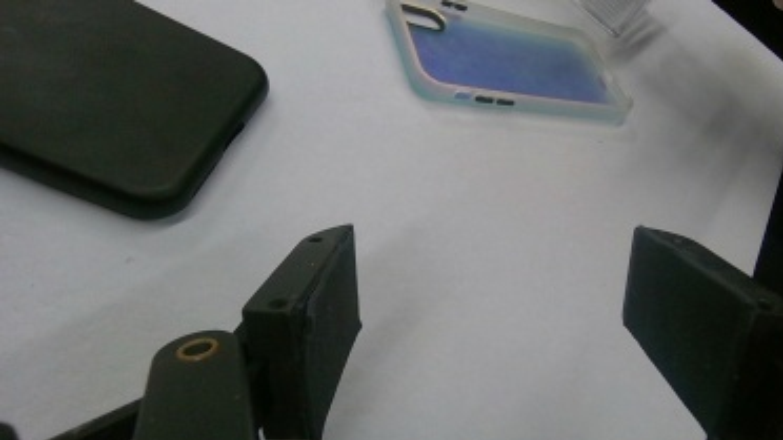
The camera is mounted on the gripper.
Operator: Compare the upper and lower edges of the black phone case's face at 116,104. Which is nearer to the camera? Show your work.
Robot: Normal (right, down, forward): (0.33, -0.51, -0.80)
Result: The lower edge
